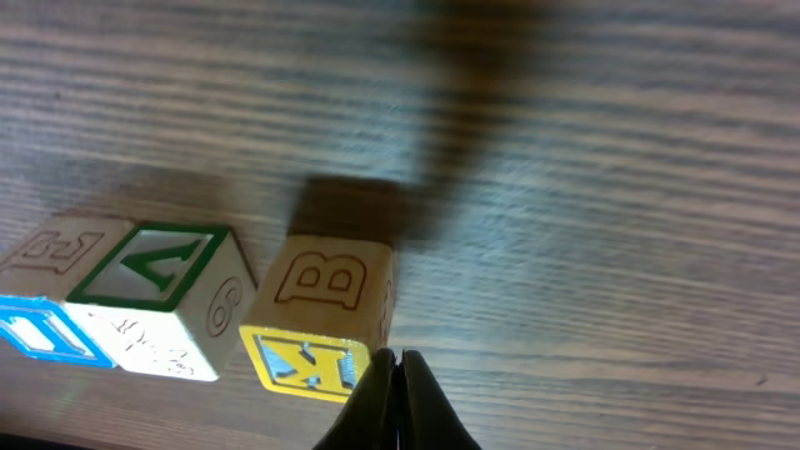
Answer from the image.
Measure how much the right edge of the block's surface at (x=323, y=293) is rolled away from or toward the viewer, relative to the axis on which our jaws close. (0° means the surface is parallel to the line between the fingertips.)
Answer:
0 deg
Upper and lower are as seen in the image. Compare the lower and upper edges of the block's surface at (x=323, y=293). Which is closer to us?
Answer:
Lower
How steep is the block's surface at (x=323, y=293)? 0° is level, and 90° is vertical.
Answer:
86 deg
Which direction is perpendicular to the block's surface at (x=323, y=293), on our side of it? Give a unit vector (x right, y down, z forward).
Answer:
x=0.00, y=-0.72, z=-0.70
